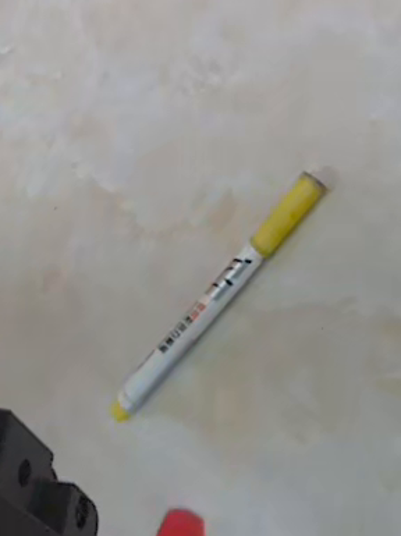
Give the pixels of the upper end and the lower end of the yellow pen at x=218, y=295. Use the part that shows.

x=318, y=179 and x=113, y=416

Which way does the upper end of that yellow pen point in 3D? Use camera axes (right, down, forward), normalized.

[0.67, -0.69, -0.28]

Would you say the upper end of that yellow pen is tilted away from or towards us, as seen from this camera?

towards us

